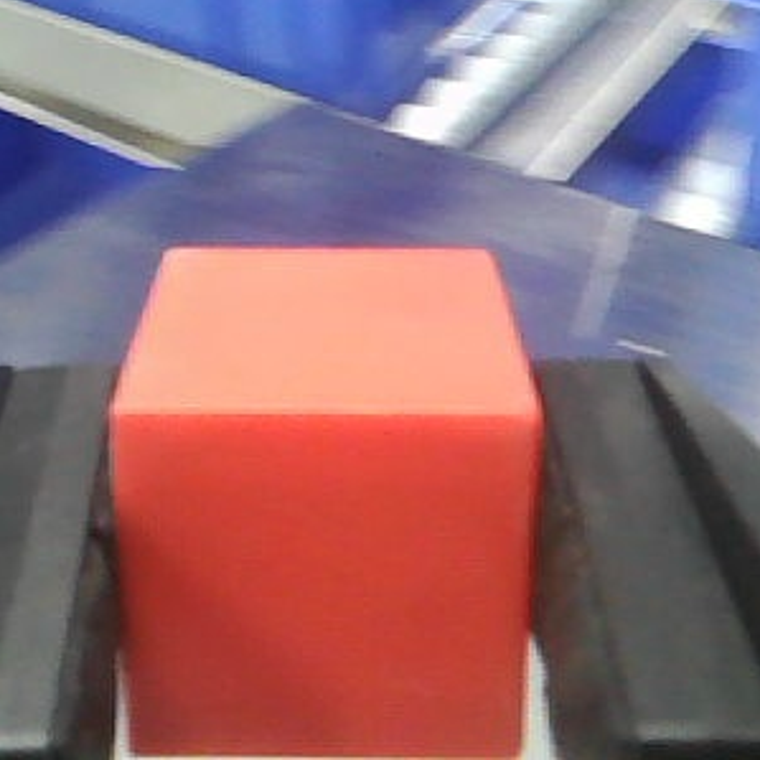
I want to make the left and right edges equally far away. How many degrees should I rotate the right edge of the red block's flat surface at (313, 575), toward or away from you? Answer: turn it toward me by 3 degrees
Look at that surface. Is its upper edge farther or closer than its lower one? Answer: closer
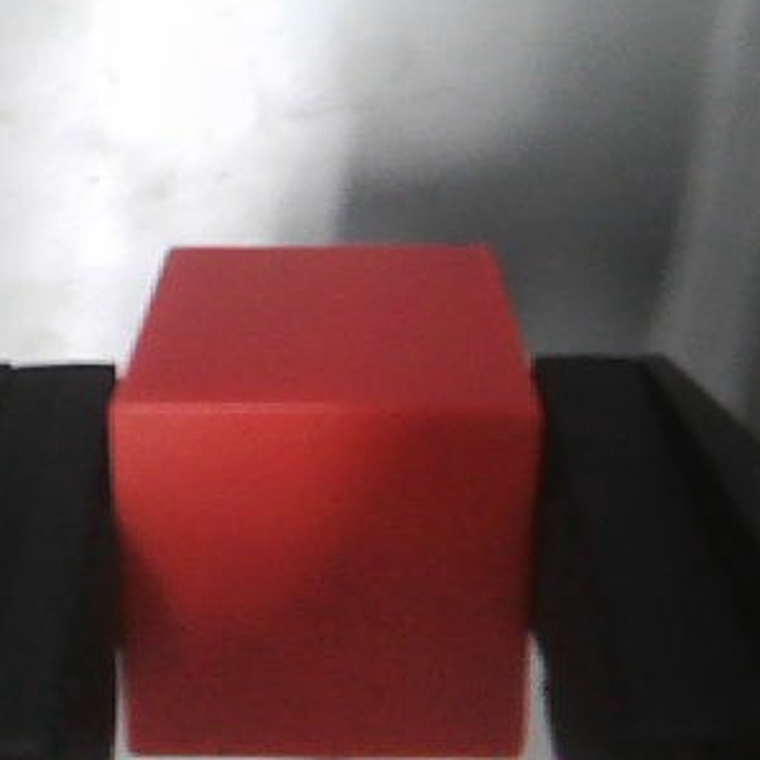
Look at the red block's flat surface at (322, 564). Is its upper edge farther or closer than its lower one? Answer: closer
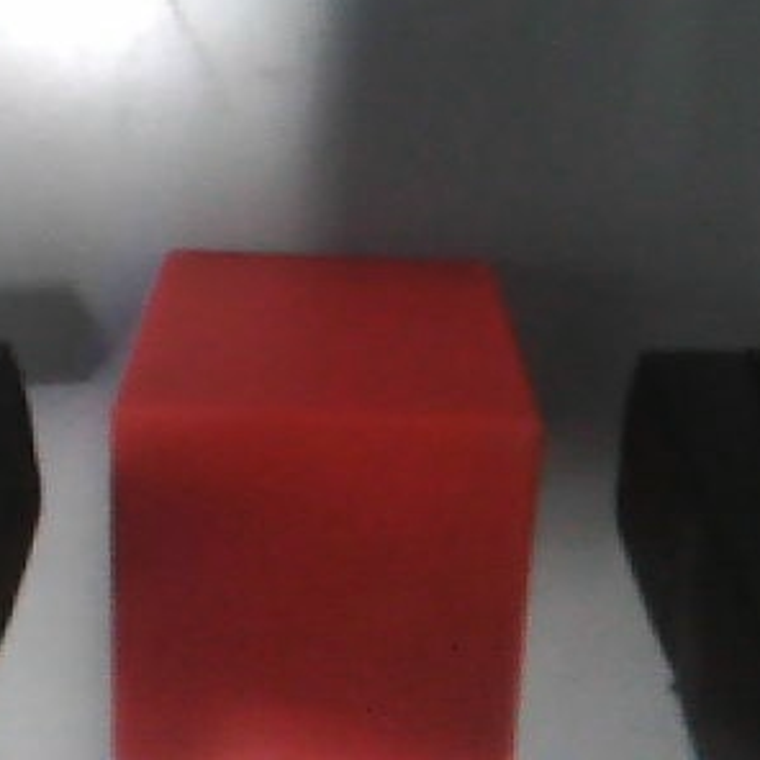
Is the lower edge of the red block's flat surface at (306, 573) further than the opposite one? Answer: yes
